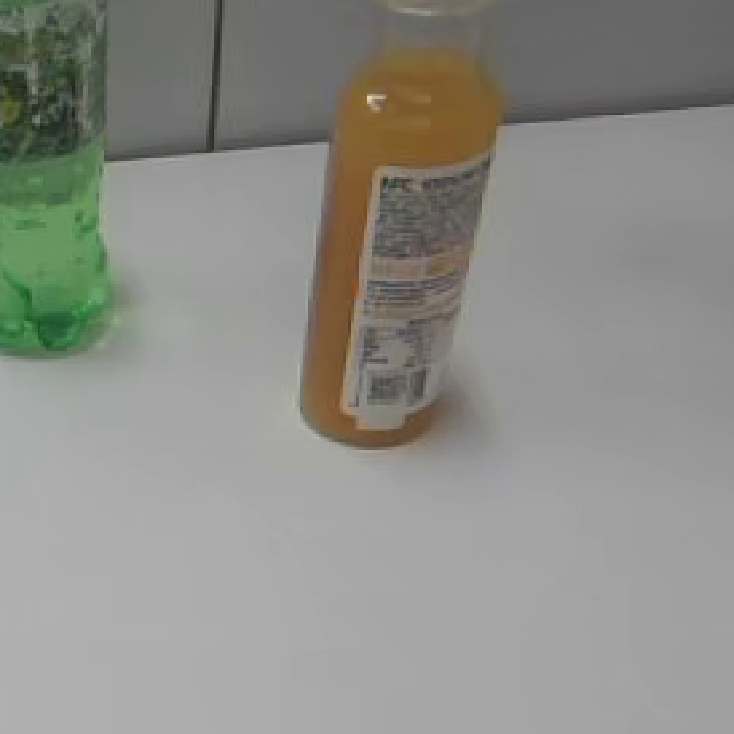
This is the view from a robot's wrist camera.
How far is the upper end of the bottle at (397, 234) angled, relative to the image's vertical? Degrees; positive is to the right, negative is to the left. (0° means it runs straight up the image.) 7
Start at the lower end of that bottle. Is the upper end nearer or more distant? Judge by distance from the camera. nearer
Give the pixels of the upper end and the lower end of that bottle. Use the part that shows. (428, 0) and (370, 446)
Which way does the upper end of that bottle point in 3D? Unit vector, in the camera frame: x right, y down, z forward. (0.07, -0.84, -0.54)
